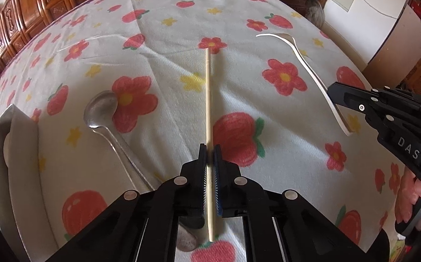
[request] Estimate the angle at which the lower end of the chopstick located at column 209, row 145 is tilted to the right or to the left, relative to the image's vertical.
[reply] Right by 1°.
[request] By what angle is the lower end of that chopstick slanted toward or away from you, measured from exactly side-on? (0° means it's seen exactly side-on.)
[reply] Toward by 22°.
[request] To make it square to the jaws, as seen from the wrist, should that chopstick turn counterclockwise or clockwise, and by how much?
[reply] Turn it CW by 2°.
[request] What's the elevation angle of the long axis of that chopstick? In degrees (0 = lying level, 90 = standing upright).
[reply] 1°.
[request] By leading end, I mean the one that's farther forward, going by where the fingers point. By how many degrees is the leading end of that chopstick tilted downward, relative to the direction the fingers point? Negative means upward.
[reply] -46
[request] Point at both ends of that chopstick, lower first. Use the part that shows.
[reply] column 211, row 241 and column 207, row 48
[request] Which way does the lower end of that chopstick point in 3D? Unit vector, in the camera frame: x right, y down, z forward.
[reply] (0.02, 0.94, -0.35)
